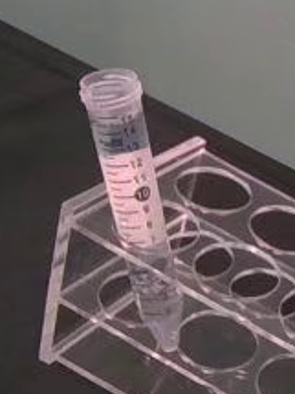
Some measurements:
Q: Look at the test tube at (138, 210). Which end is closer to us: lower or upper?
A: the upper end
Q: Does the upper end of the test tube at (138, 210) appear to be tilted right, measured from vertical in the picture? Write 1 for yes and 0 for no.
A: 0
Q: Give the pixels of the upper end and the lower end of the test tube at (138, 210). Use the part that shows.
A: (103, 69) and (174, 350)
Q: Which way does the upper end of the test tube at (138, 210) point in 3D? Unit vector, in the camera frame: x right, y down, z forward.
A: [-0.18, -0.79, -0.59]
